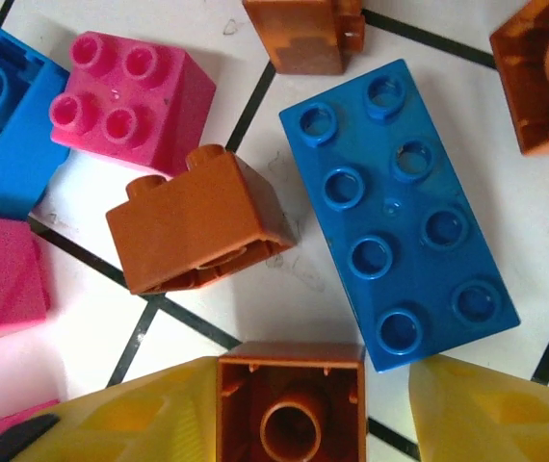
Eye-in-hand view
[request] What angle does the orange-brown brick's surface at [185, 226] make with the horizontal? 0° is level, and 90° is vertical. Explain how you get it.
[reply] Normal (right, down, forward): [-0.27, -0.09, -0.96]
Up: [-0.26, -0.10, -0.96]
Result: 1°
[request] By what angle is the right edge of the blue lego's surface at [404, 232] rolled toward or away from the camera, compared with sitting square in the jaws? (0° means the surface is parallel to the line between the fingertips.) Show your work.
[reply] Normal (right, down, forward): [-0.27, -0.10, -0.96]
Line between the fingertips: [0.99, -0.02, -0.10]
Result: 10° toward
